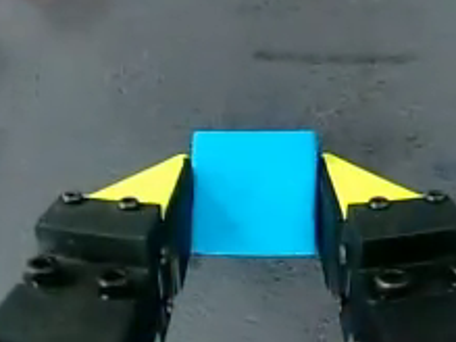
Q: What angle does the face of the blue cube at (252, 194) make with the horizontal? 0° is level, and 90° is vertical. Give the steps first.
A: Normal (right, down, forward): x=-0.11, y=-0.07, z=-0.99
Up: x=-0.15, y=-0.11, z=-0.98
Result: 3 degrees
